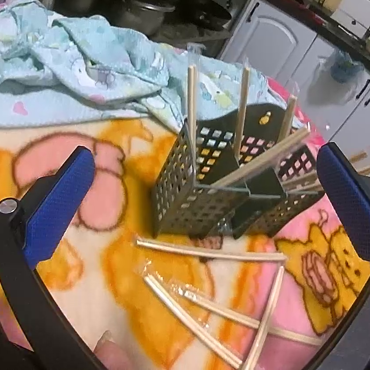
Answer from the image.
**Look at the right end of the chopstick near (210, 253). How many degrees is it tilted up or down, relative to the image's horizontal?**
6 deg down

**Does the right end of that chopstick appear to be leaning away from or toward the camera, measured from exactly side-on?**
Away

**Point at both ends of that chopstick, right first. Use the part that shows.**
(286, 257) and (135, 241)

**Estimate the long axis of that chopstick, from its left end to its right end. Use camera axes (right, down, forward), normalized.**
(0.92, 0.23, 0.32)

